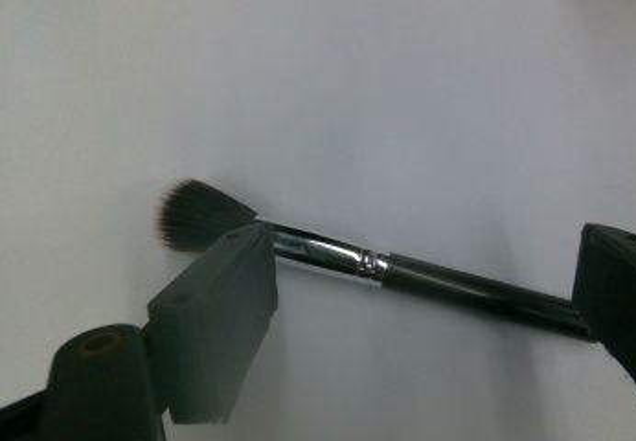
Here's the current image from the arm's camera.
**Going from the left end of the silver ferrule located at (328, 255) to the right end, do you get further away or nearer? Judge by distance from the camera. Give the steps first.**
Ends: right (385, 272); left (268, 237)
Axis, left to right (right, down, forward): (0.93, 0.27, -0.27)
Result: nearer

